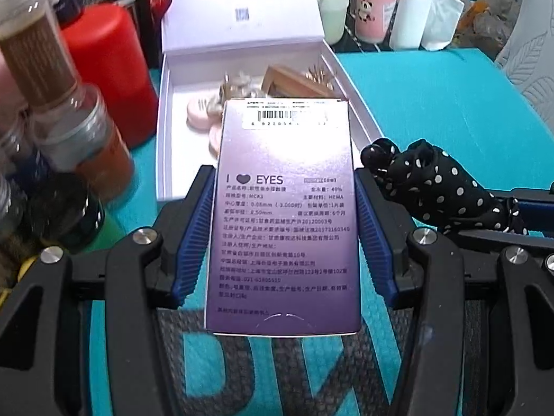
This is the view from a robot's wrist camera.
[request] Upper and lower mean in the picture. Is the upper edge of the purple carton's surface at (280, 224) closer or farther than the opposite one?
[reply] farther
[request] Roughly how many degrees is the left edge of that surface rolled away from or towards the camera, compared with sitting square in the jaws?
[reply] 1° towards
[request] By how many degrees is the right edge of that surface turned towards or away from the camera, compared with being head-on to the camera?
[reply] 2° away
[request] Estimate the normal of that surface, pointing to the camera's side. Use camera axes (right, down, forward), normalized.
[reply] [0.03, -0.24, -0.97]
